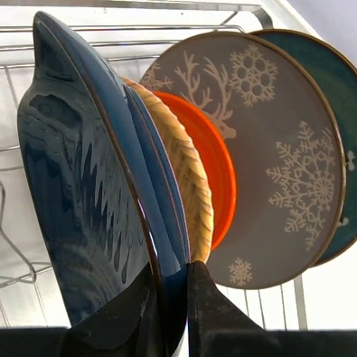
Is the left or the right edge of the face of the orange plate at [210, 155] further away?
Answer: left
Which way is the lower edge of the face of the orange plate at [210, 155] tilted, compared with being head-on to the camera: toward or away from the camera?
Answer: away
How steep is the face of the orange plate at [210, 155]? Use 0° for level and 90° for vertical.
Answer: 69 degrees
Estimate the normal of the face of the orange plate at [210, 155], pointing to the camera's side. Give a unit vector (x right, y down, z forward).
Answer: (-0.55, 0.23, -0.80)
